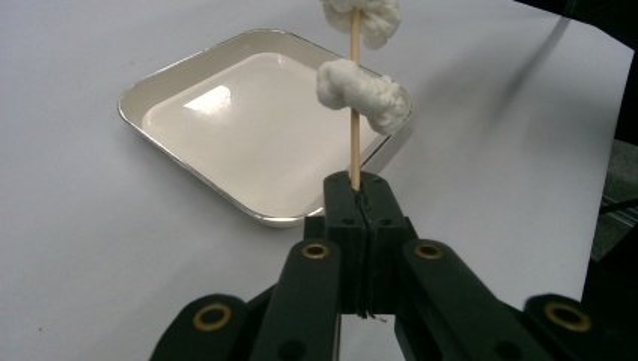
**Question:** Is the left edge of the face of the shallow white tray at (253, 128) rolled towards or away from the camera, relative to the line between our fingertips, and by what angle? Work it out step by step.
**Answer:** Normal (right, down, forward): [0.11, -0.63, -0.77]
Line between the fingertips: [1.00, 0.00, 0.00]
Result: 6 deg towards the camera

